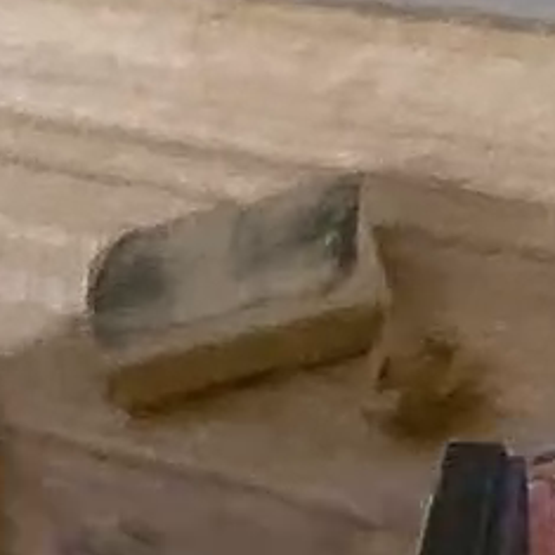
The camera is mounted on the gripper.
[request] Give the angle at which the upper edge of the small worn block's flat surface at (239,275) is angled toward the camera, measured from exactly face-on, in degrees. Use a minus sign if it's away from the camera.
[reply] -42
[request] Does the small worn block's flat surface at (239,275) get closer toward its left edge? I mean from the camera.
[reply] No.
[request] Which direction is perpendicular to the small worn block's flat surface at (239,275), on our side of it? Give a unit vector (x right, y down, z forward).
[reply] x=-0.23, y=-0.65, z=-0.72
